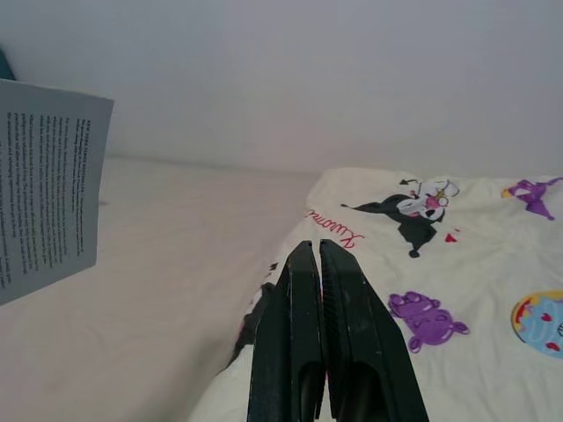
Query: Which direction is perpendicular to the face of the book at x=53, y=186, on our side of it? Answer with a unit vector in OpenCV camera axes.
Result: (0.90, 0.35, -0.25)
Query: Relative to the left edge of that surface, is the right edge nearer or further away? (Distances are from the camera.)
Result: further away
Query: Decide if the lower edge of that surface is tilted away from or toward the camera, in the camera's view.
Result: away
